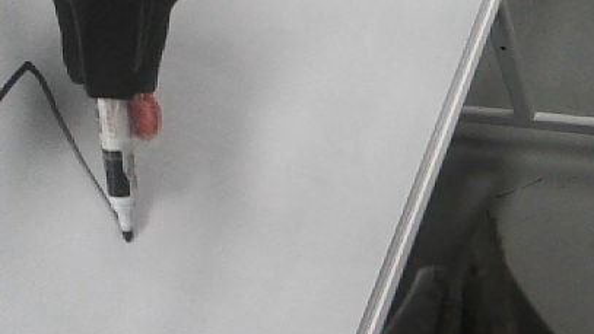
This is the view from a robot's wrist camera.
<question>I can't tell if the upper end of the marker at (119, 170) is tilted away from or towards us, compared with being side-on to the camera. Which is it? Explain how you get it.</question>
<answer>Ends: upper (111, 99); lower (128, 241)
Axis, lower to upper (right, down, forward): [0.03, -0.82, -0.57]
Result: towards us</answer>
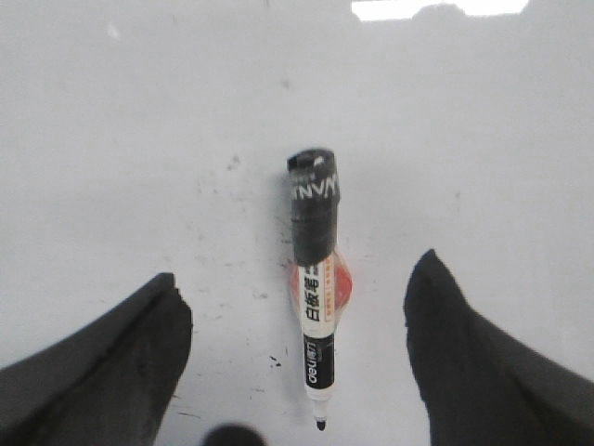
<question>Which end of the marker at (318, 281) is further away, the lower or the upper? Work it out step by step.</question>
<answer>Ends: upper (315, 148); lower (321, 429)
Axis, lower to upper (right, down, forward): [-0.04, -0.92, -0.39]
Result: the lower end</answer>
